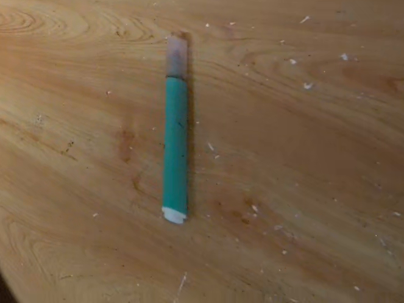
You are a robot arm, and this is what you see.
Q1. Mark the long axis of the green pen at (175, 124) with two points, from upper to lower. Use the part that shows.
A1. (177, 36) and (174, 223)

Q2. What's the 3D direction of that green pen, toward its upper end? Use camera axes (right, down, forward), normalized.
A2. x=0.12, y=-0.96, z=0.27

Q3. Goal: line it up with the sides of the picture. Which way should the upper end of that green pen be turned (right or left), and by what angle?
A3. turn it left by 1°

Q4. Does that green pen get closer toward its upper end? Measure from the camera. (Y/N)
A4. N

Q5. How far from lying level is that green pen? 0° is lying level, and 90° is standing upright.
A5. 1°

